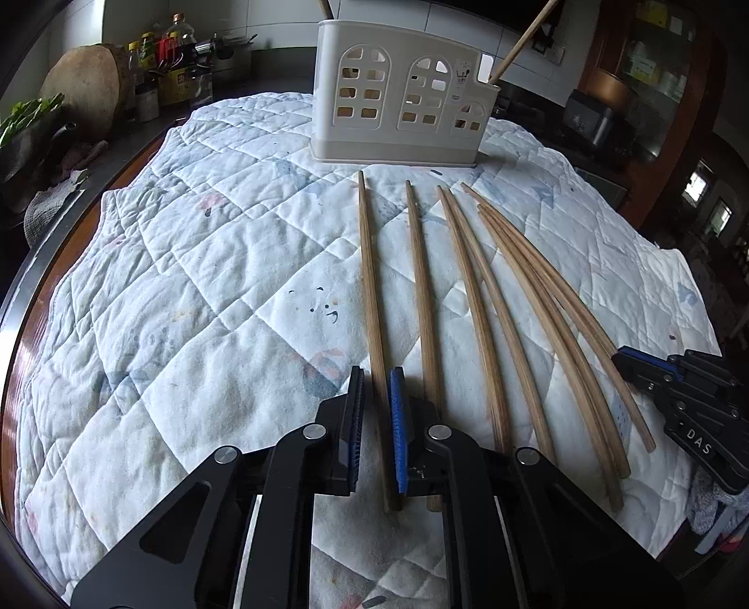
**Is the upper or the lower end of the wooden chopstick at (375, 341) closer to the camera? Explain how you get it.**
Ends: lower (392, 511); upper (360, 170)
Axis, upper to lower (right, down, forward): [0.08, 0.80, -0.59]
Result: lower

